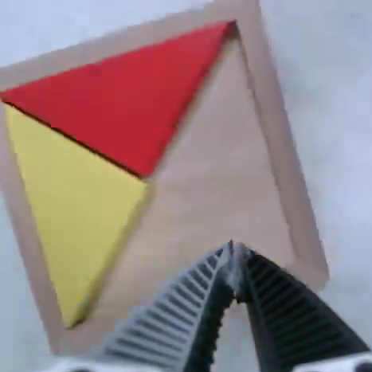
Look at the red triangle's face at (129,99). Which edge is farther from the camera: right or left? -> left
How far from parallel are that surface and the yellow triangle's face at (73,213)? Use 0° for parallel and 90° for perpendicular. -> 0 degrees
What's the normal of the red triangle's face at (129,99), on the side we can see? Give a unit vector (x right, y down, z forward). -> x=-0.23, y=0.04, z=-0.97
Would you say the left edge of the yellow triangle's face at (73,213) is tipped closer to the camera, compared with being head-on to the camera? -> no
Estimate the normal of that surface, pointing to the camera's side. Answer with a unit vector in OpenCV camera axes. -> x=-0.23, y=0.04, z=-0.97
